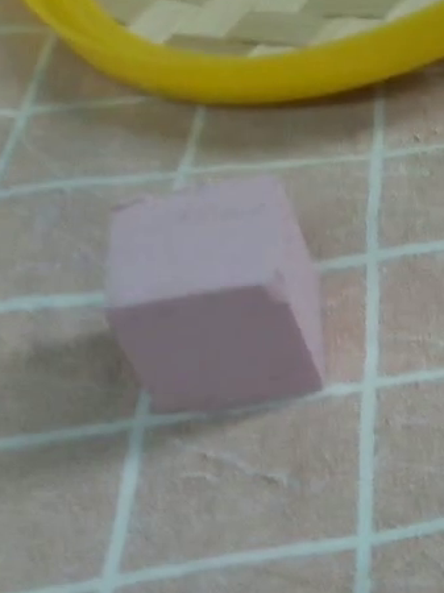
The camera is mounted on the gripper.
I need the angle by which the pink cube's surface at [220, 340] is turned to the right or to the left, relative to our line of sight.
left by 6°

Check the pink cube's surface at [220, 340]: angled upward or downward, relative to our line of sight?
down

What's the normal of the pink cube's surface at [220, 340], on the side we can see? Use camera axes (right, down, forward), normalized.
(-0.08, 0.69, -0.72)

